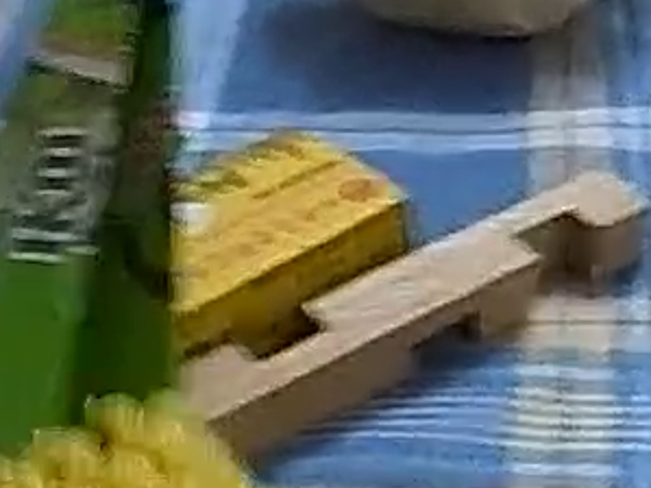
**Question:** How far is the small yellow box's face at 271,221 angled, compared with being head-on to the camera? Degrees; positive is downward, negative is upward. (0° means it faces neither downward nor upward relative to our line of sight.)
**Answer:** -51

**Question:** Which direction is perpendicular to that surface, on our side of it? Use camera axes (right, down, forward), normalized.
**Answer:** x=-0.04, y=-0.77, z=-0.64

